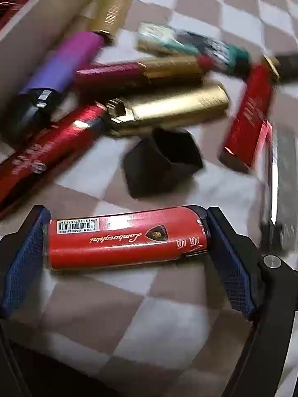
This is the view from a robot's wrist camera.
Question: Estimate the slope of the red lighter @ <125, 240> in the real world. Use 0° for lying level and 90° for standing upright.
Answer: 3°.

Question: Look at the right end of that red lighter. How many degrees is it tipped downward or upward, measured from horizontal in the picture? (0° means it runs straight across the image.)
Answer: Up by 7°.

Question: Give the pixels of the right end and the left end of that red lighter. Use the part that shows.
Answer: <207, 226> and <42, 248>

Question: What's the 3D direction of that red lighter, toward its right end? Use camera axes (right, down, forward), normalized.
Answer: (0.98, -0.13, 0.16)

